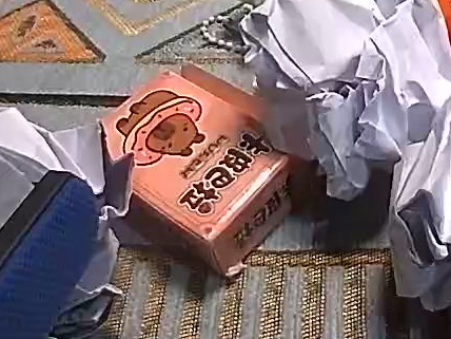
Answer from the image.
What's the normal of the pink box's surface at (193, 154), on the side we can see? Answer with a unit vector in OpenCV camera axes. (-0.16, -0.60, -0.78)
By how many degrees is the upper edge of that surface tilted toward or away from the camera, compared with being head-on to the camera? away from the camera by 39 degrees
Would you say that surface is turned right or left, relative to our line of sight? left
